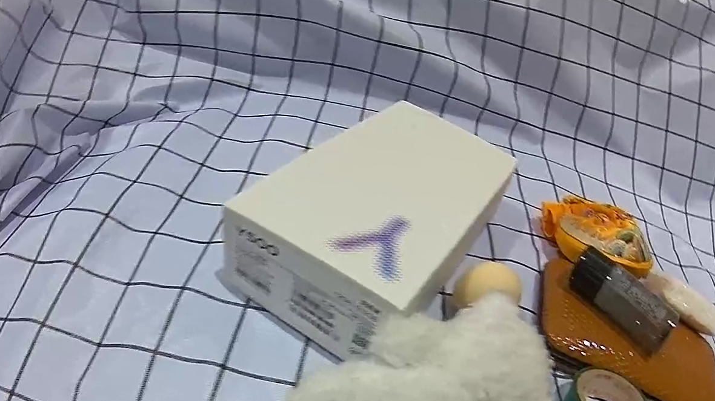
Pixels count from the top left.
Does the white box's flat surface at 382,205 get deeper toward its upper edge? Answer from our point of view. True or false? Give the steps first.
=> Normal (right, down, forward): (0.20, -0.78, -0.59)
Result: True.
